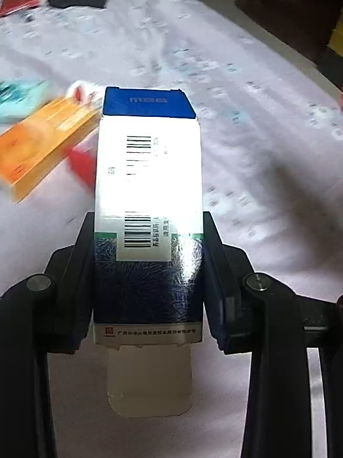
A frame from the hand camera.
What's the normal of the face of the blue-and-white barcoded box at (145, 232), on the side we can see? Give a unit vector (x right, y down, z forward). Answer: x=0.15, y=-0.04, z=-0.99
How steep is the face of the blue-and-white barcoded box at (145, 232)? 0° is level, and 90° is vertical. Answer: 30°
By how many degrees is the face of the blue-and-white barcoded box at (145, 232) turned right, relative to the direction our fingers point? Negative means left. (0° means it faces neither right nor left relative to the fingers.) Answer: 4
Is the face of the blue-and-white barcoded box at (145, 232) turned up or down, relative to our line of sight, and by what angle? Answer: 1° up
